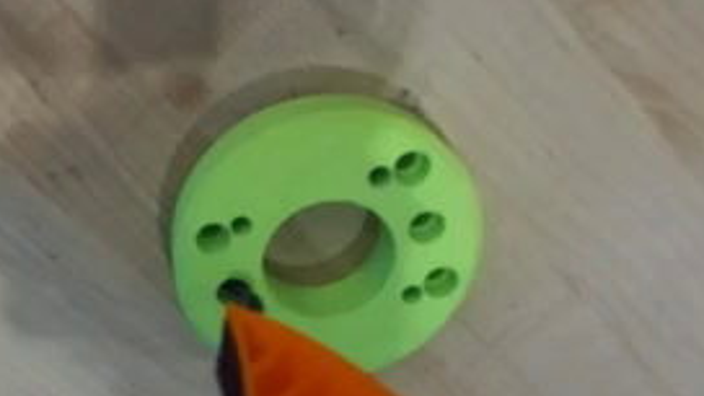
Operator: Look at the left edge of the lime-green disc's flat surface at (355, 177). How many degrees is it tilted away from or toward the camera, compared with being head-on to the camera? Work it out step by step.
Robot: Normal (right, down, forward): [0.23, 0.39, -0.89]
Result: Toward by 15 degrees.
